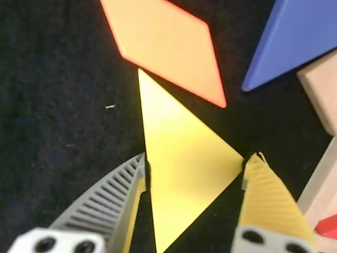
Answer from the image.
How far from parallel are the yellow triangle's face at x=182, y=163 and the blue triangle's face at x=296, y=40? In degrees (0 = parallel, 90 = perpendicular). 2°
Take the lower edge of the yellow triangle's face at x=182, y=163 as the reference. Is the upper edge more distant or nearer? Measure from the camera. Nearer
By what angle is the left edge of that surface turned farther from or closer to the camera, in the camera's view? 5° closer
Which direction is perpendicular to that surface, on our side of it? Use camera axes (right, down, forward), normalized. (0.02, 0.33, -0.94)
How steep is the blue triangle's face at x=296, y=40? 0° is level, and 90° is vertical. 1°
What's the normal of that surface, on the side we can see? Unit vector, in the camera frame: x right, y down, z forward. (0.03, 0.36, -0.93)
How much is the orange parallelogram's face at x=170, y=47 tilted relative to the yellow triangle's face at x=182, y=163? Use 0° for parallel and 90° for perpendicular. 3°
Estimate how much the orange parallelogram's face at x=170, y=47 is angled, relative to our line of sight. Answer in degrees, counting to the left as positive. -3
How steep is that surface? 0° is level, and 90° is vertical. 1°
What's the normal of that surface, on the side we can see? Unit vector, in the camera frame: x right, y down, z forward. (0.04, 0.37, -0.93)
